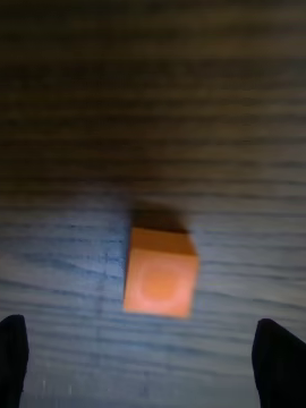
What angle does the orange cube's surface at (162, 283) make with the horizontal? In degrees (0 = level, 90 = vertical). 3 degrees
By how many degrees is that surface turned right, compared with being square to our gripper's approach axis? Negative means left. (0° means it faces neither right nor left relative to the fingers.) 8
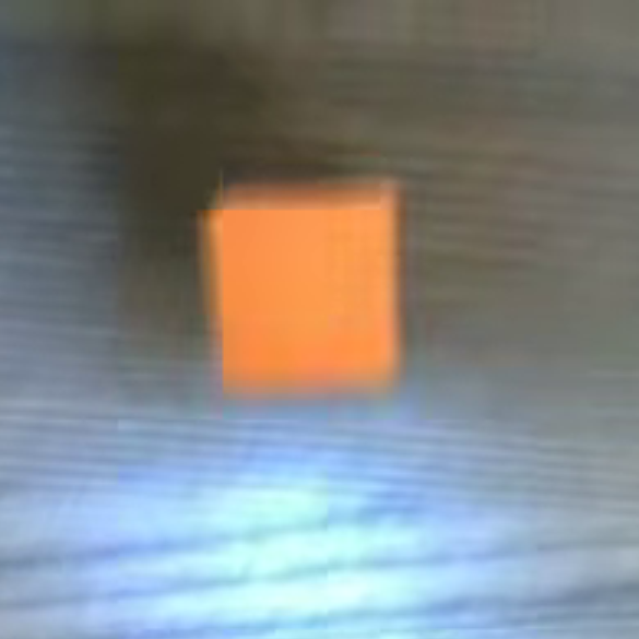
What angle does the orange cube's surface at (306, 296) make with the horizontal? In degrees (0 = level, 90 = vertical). 7 degrees
